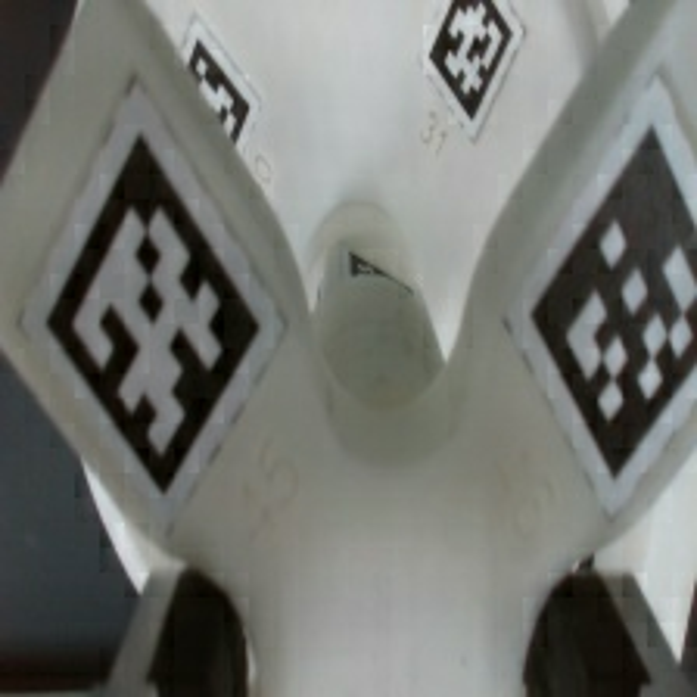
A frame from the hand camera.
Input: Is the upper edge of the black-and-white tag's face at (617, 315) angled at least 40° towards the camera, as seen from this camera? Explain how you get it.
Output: Normal (right, down, forward): x=0.00, y=0.37, z=-0.93
Result: No.
